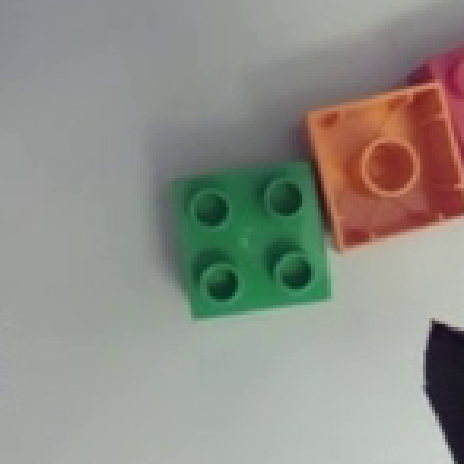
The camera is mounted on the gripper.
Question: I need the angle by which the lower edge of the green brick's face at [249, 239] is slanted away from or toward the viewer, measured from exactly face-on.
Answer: away from the viewer by 4°

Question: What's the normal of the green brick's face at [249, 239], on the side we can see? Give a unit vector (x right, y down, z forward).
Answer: (-0.01, 0.06, -1.00)

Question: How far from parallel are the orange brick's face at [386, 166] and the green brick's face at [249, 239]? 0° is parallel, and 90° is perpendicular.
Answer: 6°

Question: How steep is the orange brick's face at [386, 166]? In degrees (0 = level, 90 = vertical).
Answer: 5°

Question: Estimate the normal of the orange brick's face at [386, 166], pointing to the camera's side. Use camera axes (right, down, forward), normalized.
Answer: (0.05, -0.02, -1.00)

